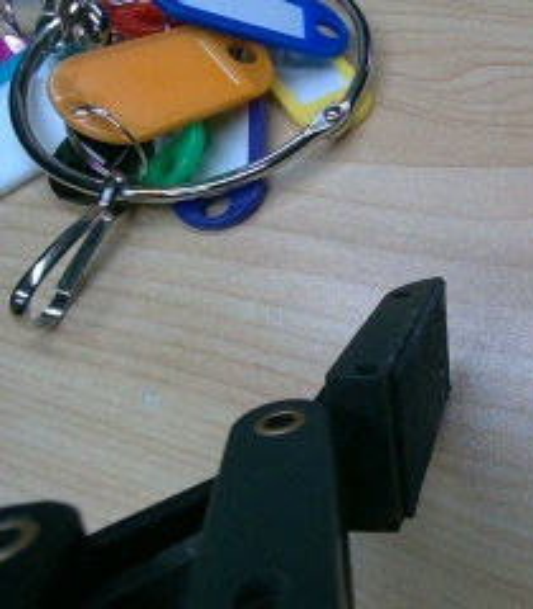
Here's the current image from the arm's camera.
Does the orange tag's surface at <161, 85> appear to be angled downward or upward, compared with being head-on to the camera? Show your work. Normal (right, down, forward): (0.15, -0.29, -0.94)
Result: Up
